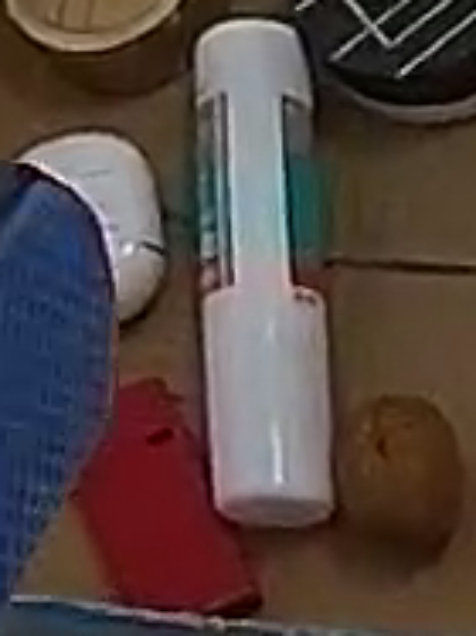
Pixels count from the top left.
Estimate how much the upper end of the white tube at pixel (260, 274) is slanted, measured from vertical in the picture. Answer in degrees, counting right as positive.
-3

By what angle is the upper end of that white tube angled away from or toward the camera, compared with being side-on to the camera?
Away by 20 deg.

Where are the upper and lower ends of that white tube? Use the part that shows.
(249, 18) and (278, 529)

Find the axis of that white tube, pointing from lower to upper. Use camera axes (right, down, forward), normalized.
x=-0.03, y=-0.95, z=0.32

